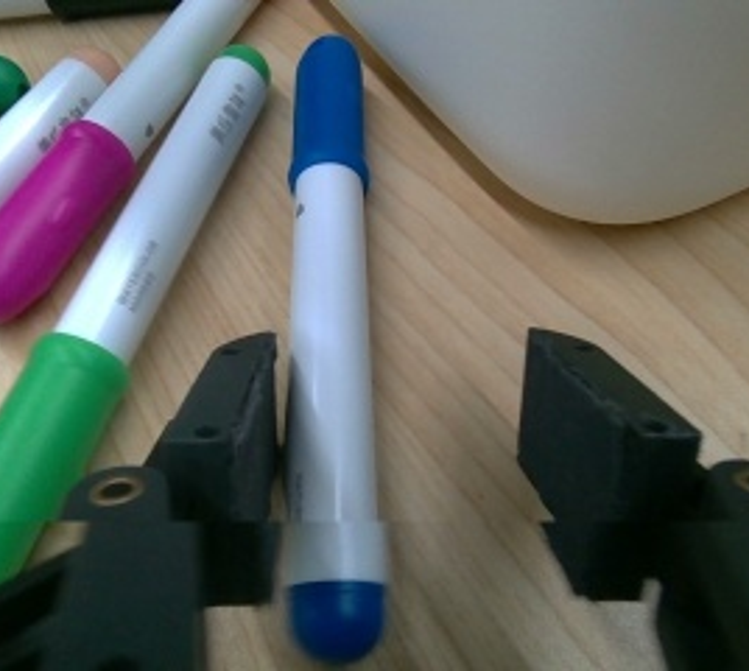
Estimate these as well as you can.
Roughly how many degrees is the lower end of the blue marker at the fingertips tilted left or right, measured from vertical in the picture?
0 degrees.
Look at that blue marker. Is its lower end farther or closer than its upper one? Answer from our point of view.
Closer.
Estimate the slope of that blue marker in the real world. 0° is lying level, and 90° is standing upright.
0 degrees.
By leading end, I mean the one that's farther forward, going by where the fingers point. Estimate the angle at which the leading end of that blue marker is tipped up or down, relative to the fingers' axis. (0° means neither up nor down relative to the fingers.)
41 degrees up.
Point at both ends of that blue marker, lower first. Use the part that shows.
(332, 661) and (330, 37)
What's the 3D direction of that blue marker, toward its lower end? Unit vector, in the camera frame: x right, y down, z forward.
(0.04, 0.85, -0.52)
